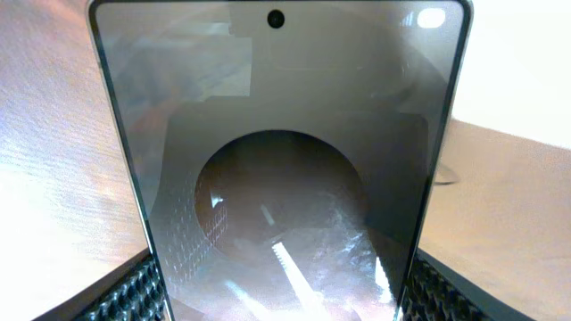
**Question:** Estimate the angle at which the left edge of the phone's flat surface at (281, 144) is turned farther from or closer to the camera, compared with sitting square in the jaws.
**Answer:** 1° farther

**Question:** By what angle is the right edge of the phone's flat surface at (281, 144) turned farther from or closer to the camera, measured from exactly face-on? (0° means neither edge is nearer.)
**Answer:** 3° closer

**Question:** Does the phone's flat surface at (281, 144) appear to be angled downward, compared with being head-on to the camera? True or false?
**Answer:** True

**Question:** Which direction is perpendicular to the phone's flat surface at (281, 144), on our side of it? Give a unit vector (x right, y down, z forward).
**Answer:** (-0.03, 0.42, -0.91)

